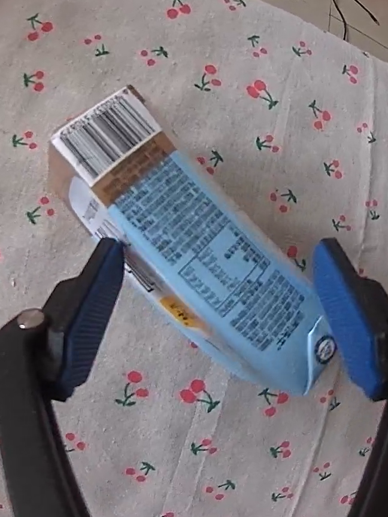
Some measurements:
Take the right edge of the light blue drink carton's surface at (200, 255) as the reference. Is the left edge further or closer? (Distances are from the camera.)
Closer.
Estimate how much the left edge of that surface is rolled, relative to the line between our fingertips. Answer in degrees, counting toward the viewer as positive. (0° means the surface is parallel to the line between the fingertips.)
16
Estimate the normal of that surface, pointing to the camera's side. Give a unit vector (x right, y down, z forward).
x=0.23, y=-0.01, z=-0.97
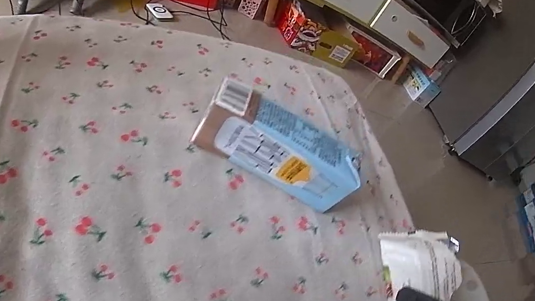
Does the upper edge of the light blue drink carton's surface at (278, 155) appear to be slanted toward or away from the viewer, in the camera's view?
Toward.
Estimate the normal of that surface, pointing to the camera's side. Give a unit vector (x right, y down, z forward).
x=-0.17, y=0.67, z=-0.72
